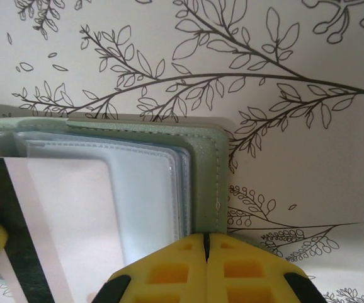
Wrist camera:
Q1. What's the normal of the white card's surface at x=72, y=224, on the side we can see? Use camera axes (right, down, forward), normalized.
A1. [-0.22, 0.37, -0.90]

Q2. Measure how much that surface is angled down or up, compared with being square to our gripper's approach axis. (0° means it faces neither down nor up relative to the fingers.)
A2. up by 3 degrees

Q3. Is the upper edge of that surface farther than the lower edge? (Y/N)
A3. N

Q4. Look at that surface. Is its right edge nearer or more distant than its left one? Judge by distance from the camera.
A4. nearer

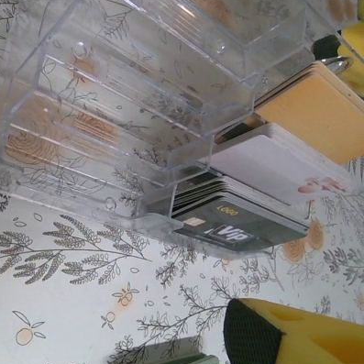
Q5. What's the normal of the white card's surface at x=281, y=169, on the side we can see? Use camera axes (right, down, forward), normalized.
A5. [0.22, 0.80, -0.57]

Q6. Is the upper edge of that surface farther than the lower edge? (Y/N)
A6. N

